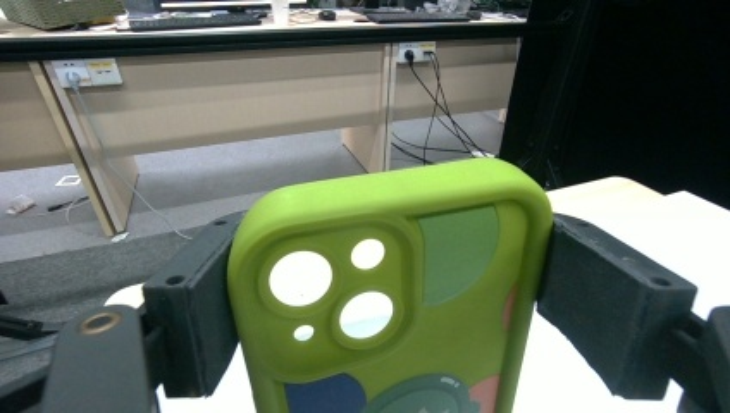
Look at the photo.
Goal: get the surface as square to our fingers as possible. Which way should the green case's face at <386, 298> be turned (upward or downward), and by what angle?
turn it upward by 2°
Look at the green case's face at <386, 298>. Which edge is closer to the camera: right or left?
the left edge
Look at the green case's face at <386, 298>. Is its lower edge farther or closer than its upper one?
farther
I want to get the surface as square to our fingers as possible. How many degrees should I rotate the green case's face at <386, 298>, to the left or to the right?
turn it to the left by 12°
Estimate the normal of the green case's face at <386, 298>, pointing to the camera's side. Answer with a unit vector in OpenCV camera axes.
[0.21, 0.34, -0.92]
